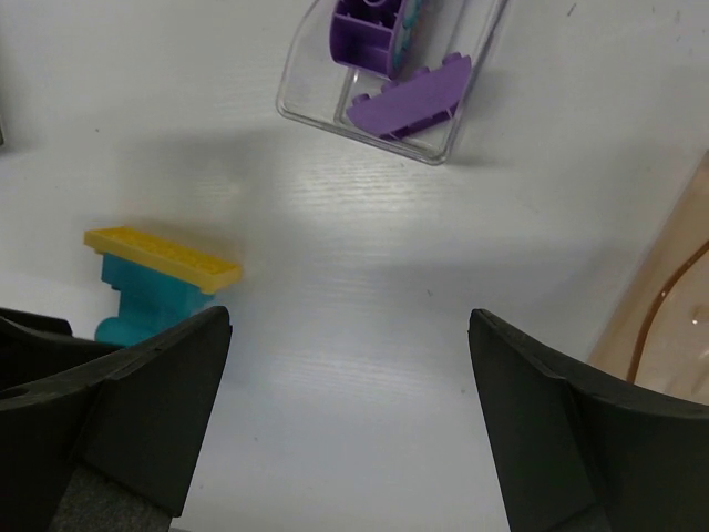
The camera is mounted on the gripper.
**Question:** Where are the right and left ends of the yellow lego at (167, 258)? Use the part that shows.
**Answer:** (238, 283) and (86, 229)

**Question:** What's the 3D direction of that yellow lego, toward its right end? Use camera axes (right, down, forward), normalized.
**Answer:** (0.93, 0.30, -0.18)

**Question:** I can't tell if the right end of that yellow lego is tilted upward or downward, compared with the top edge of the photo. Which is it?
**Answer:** Down.

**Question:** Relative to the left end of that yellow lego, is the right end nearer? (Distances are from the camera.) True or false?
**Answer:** True.

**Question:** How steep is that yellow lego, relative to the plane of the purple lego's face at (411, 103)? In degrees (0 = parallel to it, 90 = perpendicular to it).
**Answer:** 1 degree.

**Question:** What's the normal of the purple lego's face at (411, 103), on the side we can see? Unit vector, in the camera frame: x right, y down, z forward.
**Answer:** (-0.26, 0.18, -0.95)

